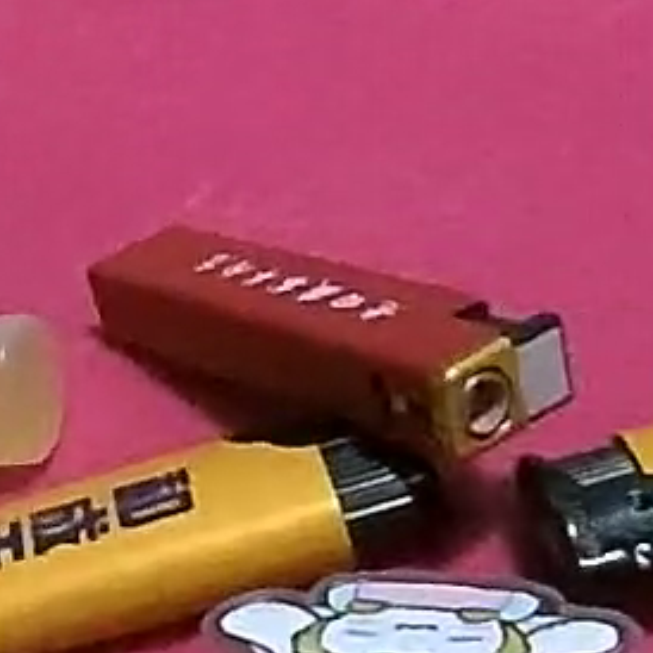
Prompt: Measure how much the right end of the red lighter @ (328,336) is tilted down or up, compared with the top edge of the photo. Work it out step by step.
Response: Ends: right (565,406); left (89,273)
Result: 16° down

